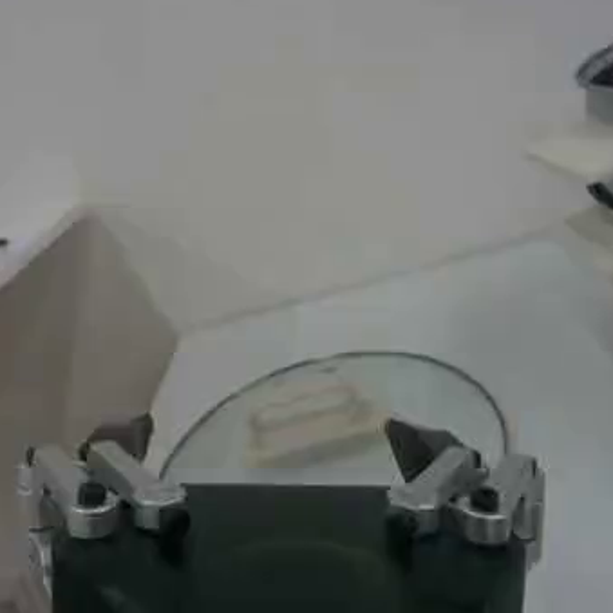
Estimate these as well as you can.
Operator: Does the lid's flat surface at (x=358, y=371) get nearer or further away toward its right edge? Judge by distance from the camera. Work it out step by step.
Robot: Normal (right, down, forward): x=-0.29, y=-0.85, z=-0.43
Result: Nearer.
